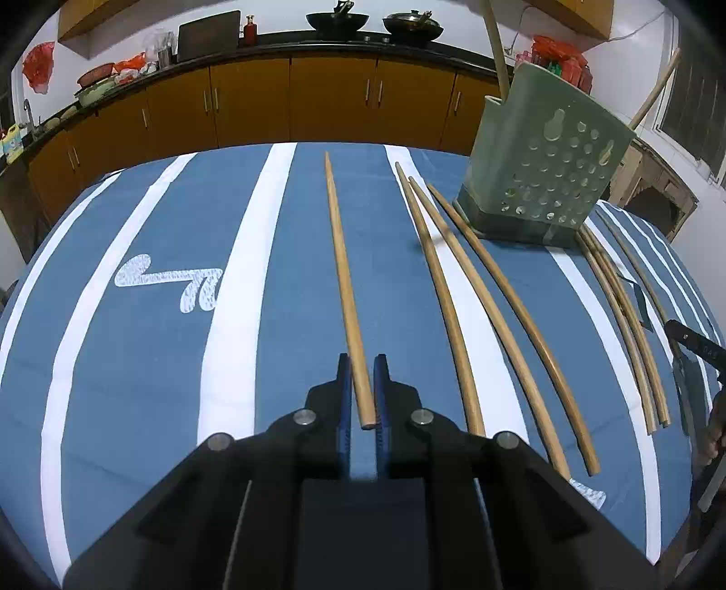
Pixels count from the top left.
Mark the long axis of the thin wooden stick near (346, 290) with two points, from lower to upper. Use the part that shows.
(369, 428) and (325, 151)
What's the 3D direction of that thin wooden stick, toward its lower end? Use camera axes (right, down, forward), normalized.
x=0.16, y=0.77, z=-0.62
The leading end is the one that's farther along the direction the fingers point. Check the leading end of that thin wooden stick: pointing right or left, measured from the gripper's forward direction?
Left
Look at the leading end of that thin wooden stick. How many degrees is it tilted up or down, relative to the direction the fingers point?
36° up
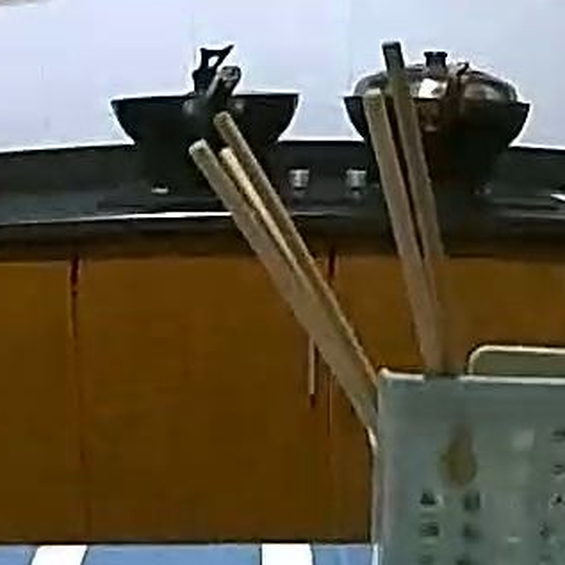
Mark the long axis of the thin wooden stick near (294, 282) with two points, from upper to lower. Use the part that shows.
(196, 141) and (388, 427)
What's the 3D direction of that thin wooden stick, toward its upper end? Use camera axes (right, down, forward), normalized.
x=-0.55, y=-0.83, z=0.09
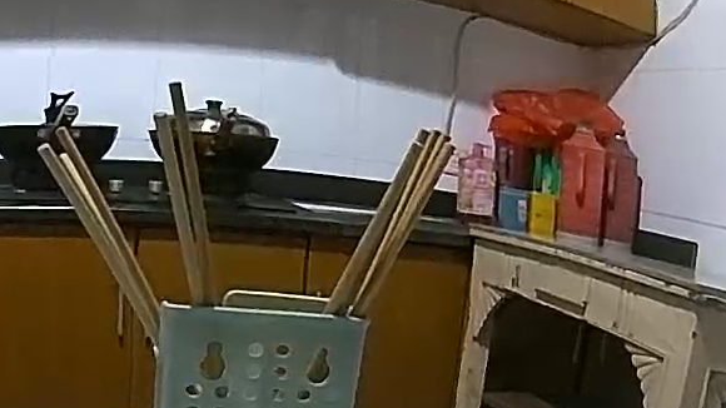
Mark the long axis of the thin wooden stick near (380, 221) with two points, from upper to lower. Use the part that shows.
(425, 128) and (333, 314)
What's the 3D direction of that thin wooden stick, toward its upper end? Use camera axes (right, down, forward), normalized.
x=0.45, y=-0.89, z=0.08
